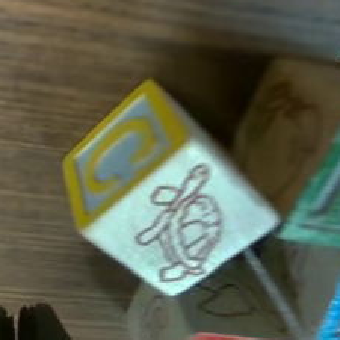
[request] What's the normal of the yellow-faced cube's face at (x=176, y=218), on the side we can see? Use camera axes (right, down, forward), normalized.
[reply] [0.28, 0.50, -0.82]
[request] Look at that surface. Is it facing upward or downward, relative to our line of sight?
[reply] downward
